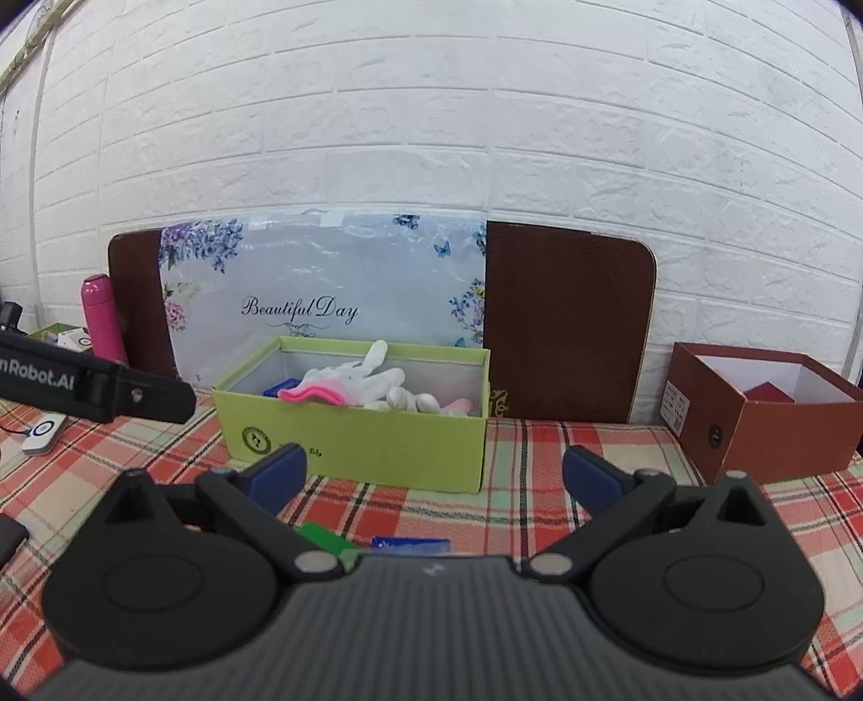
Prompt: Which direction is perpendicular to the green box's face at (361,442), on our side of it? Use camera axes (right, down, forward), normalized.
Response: x=-0.14, y=0.41, z=-0.90

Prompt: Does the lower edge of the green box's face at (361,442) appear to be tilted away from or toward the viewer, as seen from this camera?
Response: Away

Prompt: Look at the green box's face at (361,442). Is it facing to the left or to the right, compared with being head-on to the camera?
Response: Left

